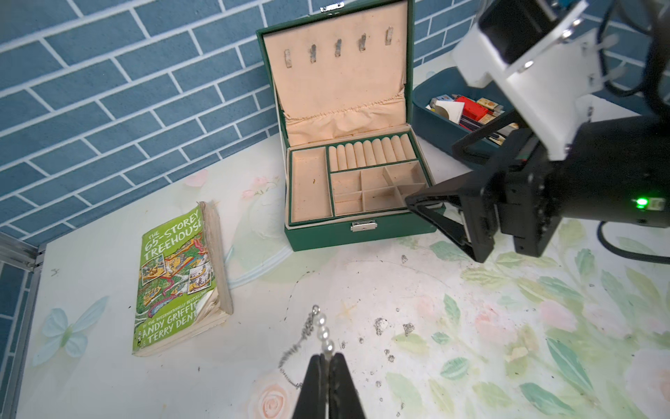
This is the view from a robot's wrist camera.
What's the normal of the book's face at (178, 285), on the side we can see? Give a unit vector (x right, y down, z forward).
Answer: x=-0.19, y=-0.57, z=-0.80
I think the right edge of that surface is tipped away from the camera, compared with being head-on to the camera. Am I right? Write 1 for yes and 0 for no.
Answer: 0
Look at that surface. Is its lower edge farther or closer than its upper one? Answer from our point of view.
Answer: closer
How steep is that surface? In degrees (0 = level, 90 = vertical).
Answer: 5 degrees
